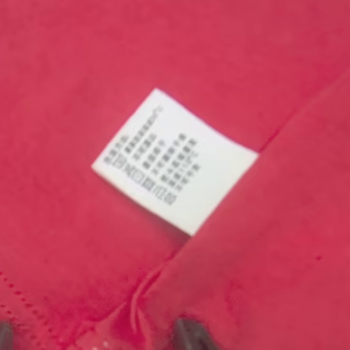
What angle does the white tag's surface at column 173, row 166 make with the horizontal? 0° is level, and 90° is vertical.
2°
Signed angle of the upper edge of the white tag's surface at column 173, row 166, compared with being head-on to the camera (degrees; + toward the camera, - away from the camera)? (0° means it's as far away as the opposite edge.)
-22
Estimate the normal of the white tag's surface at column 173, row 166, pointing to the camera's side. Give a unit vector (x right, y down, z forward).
[0.04, -0.35, -0.94]
